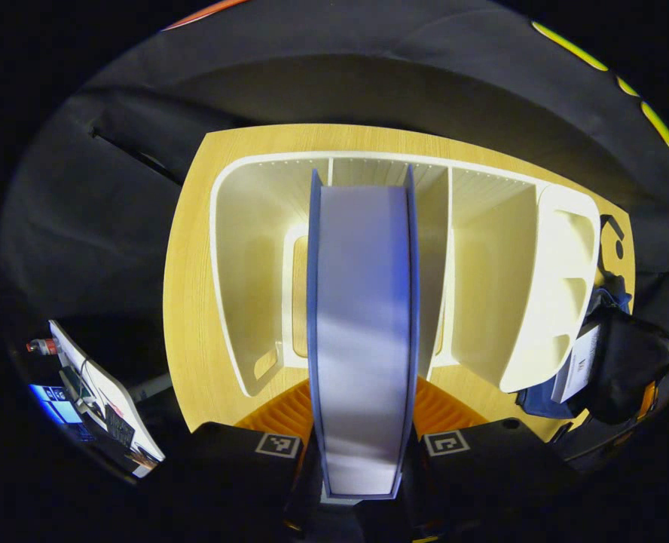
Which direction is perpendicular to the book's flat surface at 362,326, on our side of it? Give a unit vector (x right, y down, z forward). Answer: [-0.12, -0.13, -0.98]
